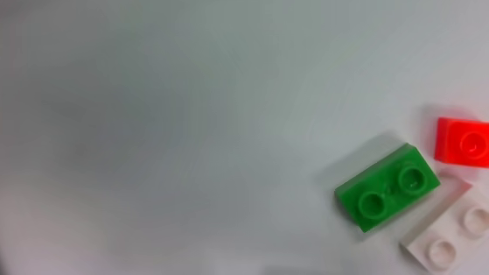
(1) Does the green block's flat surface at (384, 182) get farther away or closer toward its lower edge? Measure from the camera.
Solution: Farther away
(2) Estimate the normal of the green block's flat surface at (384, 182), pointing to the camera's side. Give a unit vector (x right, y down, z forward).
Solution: (0.01, 0.11, -0.99)
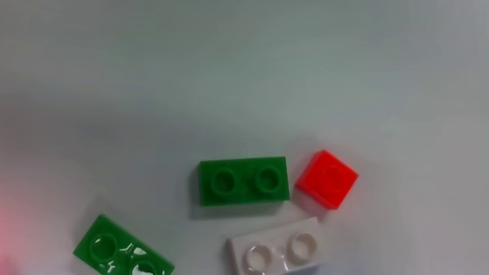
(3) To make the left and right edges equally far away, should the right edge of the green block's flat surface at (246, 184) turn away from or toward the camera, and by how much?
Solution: Turn it toward the camera by 8°
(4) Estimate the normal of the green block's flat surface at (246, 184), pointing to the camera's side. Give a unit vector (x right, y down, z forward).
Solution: (0.13, -0.17, -0.98)
